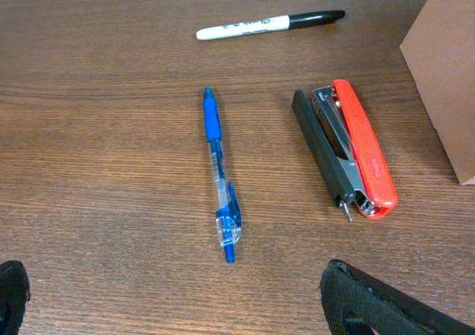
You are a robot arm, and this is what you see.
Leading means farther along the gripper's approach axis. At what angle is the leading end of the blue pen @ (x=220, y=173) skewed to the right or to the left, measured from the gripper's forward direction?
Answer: 6 degrees to the left
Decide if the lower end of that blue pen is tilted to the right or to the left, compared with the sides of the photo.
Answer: To the right
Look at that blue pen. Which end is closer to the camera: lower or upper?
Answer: The lower end
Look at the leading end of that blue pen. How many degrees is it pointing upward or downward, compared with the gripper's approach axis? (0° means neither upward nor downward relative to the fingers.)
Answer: 35 degrees upward
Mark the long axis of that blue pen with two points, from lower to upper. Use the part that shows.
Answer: (x=235, y=262) and (x=206, y=87)
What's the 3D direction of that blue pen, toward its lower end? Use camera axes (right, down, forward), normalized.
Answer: x=0.17, y=0.87, z=-0.46
